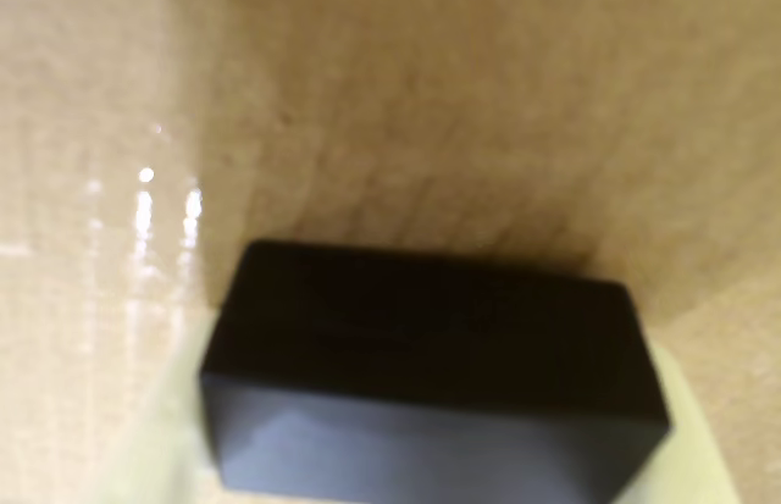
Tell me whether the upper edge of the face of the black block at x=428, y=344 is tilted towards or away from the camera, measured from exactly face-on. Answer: away from the camera
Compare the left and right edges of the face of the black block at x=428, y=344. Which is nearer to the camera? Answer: the left edge
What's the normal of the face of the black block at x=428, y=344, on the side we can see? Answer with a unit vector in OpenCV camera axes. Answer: x=0.11, y=-0.71, z=-0.70
